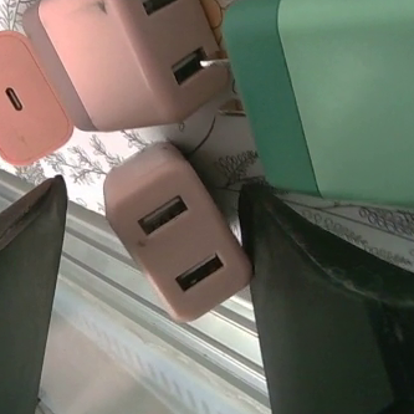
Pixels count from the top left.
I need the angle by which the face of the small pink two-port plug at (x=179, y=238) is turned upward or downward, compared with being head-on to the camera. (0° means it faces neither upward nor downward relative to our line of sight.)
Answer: 24 degrees downward.
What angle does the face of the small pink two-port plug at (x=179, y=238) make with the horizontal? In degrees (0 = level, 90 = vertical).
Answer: 47 degrees.
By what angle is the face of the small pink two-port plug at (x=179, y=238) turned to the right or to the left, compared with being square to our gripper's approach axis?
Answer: 4 degrees to the left.
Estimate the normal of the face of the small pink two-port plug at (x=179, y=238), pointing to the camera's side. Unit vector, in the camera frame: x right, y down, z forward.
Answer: (0.04, 0.35, -0.94)
